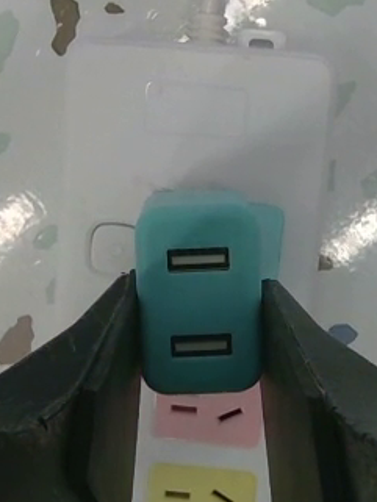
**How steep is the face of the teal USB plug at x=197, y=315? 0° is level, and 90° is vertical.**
6 degrees

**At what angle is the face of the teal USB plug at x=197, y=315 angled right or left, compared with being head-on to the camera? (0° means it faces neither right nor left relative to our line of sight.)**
right by 1 degree

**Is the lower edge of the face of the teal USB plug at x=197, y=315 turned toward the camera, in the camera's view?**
nope

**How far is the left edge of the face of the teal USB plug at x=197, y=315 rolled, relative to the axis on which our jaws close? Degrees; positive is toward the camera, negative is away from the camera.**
2

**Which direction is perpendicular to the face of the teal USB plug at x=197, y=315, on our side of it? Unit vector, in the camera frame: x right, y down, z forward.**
(0.01, 0.27, -0.96)

